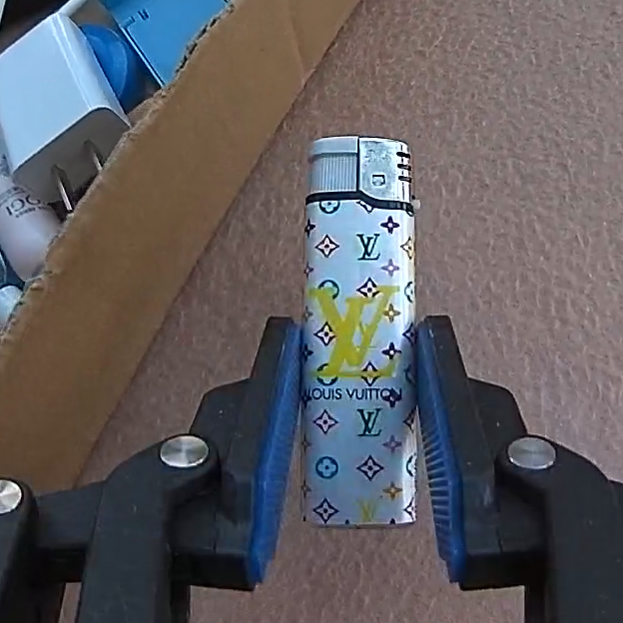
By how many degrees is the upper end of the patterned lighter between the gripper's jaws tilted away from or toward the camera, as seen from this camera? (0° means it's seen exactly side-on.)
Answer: 4 degrees away
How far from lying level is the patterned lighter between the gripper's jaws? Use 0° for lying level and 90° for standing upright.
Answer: 7 degrees
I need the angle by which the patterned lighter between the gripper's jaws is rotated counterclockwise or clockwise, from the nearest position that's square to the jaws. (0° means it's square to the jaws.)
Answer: 2 degrees clockwise
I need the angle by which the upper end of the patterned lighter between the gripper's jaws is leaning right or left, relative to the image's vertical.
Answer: 2 degrees right
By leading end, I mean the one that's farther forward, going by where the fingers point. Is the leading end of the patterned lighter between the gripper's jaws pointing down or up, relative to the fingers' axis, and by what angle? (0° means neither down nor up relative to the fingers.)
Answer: 57 degrees up
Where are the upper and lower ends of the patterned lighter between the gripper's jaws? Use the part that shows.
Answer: (365,137) and (353,527)
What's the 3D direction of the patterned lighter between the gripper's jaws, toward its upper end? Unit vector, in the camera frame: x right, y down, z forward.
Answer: x=0.04, y=-0.99, z=0.09
